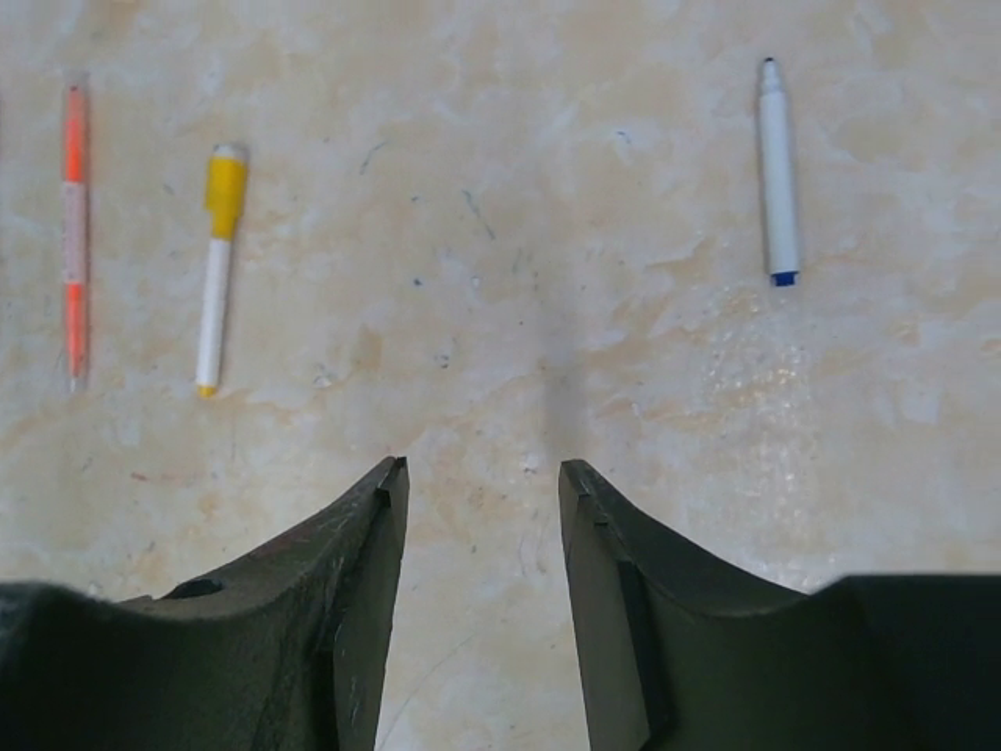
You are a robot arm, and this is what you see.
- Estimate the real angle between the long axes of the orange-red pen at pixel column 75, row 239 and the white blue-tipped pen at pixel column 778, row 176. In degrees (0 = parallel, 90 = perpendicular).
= 8°
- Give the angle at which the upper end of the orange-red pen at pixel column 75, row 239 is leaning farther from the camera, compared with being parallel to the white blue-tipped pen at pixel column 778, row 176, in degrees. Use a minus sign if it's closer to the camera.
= -7
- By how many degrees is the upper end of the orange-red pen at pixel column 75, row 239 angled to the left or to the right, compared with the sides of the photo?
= 0°
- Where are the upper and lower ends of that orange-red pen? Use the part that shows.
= column 74, row 75 and column 76, row 390
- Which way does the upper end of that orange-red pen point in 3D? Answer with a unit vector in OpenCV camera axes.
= (0.05, -1.00, -0.08)
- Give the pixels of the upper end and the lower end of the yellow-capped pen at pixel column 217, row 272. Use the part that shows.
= column 231, row 143 and column 205, row 396
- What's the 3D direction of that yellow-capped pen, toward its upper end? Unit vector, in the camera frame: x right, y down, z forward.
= (0.18, -0.97, -0.17)
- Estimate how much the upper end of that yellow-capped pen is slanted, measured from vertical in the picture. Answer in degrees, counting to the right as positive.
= 6
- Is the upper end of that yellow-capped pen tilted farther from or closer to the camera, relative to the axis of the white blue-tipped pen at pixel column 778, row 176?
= closer
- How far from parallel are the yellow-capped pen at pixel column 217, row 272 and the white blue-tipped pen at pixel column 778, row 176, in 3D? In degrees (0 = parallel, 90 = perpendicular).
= 17°
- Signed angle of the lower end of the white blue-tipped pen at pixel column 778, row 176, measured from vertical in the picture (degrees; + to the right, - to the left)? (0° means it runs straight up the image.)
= 4
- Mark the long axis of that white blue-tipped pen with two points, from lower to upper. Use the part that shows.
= column 785, row 286 and column 770, row 57
